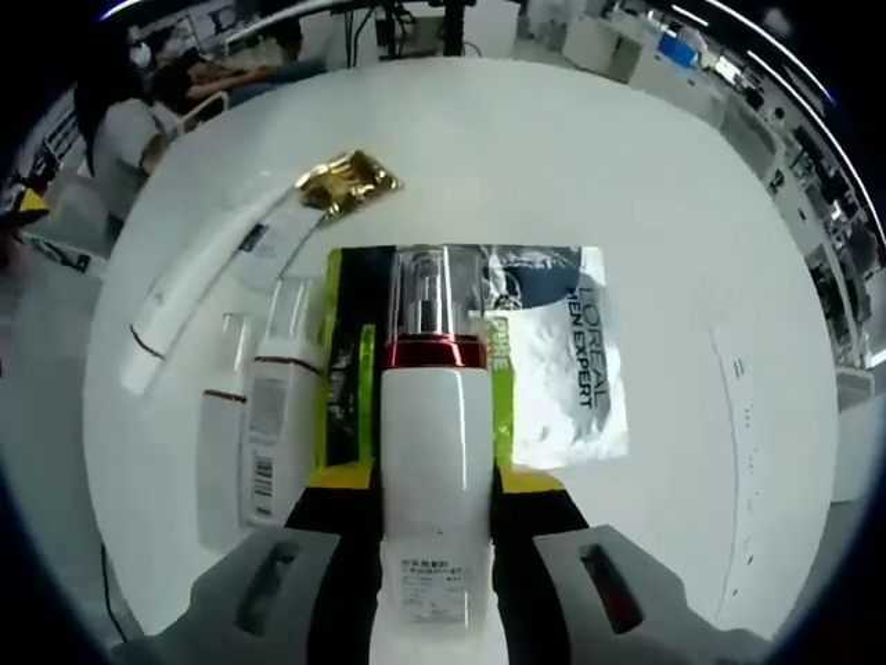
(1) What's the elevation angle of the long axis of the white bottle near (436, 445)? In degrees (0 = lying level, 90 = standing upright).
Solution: 4 degrees
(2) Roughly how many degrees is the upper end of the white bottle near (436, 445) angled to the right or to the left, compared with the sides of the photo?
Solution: 0 degrees
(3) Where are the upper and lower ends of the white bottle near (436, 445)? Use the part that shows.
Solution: (437, 247) and (436, 637)
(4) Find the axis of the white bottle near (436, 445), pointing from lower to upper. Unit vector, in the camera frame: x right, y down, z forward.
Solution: (-0.01, -0.92, 0.40)
